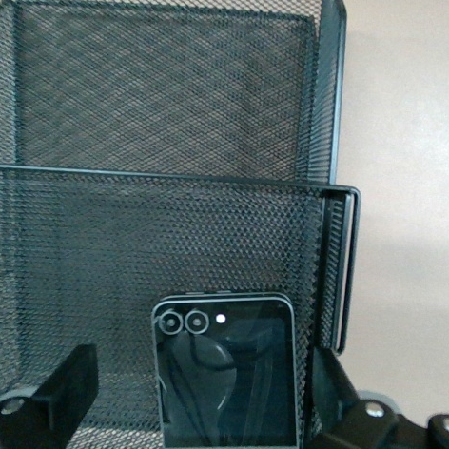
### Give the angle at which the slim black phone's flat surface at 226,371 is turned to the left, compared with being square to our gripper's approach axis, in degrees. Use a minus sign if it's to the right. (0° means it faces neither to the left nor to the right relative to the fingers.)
3

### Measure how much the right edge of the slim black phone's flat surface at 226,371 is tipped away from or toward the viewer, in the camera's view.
4 deg toward the viewer

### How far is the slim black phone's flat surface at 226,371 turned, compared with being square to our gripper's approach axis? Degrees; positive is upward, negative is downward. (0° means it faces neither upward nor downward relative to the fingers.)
2

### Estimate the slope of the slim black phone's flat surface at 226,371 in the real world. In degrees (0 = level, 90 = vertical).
4 deg

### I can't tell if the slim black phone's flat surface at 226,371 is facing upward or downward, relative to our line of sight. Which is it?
downward

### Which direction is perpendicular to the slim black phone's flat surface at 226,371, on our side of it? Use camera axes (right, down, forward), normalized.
x=-0.07, y=0.08, z=-0.99

